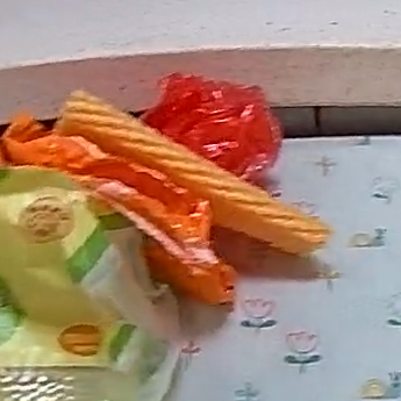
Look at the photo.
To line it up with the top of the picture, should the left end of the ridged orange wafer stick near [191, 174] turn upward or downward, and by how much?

Turn it down by 31 deg

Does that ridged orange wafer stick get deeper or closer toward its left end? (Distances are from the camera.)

Closer

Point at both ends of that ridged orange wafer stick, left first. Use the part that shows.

[66, 97] and [318, 251]

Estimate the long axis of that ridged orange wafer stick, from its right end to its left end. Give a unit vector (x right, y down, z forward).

x=-0.84, y=-0.49, z=-0.24

